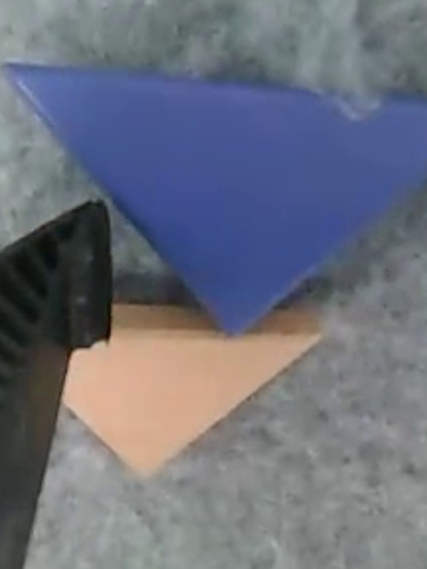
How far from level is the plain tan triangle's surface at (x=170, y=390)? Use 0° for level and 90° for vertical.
1°.
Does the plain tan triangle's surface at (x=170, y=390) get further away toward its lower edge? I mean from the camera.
Yes.
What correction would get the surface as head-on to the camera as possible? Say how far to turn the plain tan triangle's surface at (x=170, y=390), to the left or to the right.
Turn it 1° left.
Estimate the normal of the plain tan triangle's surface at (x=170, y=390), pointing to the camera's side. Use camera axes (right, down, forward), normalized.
(0.05, 0.42, -0.90)
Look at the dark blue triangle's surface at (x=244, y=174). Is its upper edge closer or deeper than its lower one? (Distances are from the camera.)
Closer.
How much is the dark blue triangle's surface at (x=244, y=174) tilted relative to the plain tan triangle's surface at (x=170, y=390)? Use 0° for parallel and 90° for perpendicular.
3°.
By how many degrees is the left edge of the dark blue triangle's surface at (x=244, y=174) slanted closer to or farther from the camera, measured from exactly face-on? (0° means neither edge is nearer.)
6° closer.
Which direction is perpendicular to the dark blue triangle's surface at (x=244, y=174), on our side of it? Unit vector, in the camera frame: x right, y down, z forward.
(0.07, 0.37, -0.92)
